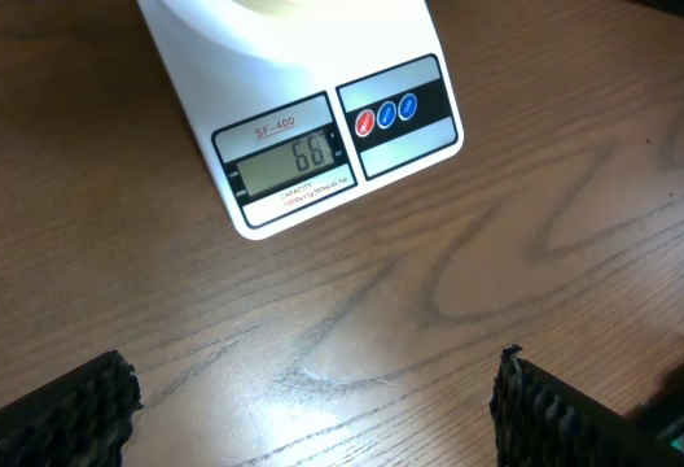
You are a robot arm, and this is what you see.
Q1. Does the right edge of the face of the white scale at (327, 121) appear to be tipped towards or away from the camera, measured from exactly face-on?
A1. away

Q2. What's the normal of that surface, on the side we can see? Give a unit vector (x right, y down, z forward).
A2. x=0.35, y=0.12, z=-0.93

